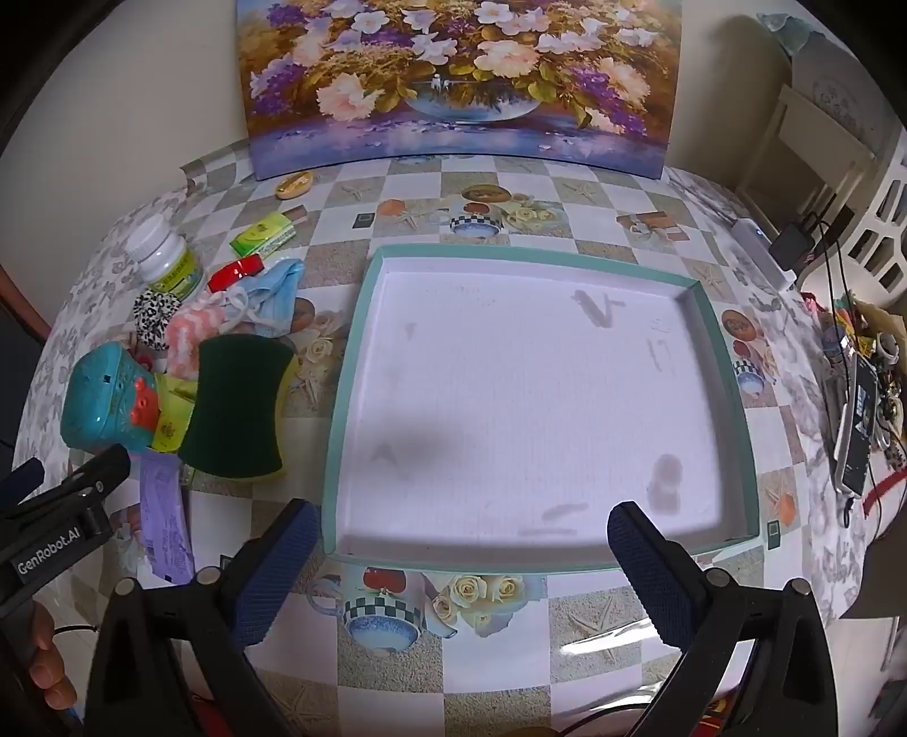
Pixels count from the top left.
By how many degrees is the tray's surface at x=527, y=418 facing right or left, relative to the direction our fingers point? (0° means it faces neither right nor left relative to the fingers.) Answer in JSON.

{"direction": "none", "degrees": 0}

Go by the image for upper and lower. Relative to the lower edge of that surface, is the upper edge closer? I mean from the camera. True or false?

False.

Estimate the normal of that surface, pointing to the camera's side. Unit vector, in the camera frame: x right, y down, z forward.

(-0.01, -0.47, -0.88)

